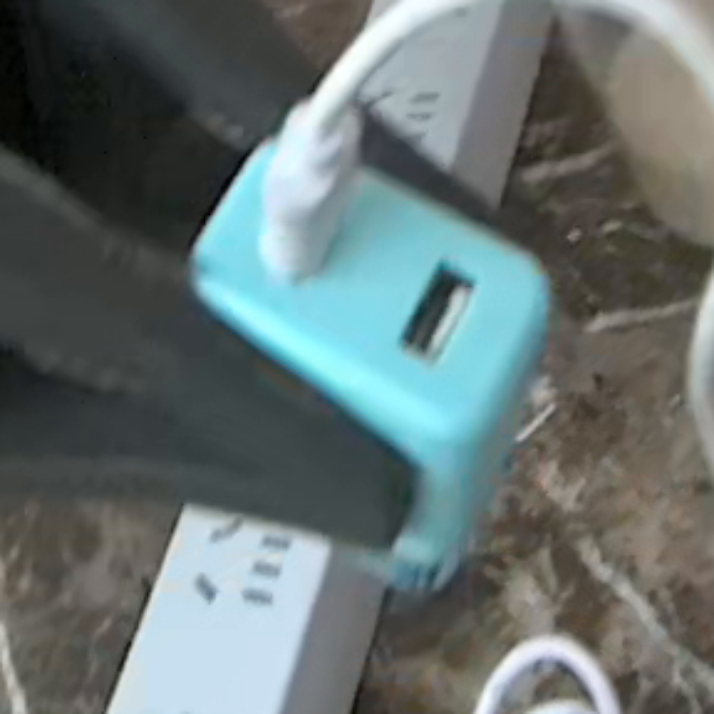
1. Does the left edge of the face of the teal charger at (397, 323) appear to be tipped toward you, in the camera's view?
Yes.
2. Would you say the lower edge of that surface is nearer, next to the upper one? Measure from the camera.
Yes.
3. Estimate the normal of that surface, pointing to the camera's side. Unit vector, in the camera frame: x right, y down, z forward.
[0.18, -0.39, -0.90]
